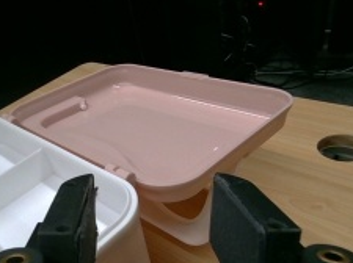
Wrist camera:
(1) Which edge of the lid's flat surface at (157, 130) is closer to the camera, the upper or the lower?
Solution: Lower
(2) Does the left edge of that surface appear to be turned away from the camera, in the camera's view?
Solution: Yes
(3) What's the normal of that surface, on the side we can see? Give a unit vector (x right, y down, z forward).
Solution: x=-0.10, y=-0.86, z=-0.50
